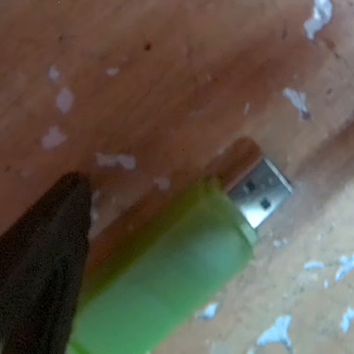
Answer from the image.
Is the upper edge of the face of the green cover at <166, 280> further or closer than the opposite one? closer
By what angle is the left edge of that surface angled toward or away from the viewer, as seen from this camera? 0 degrees
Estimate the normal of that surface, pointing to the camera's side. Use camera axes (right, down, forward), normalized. (0.00, 0.54, -0.84)
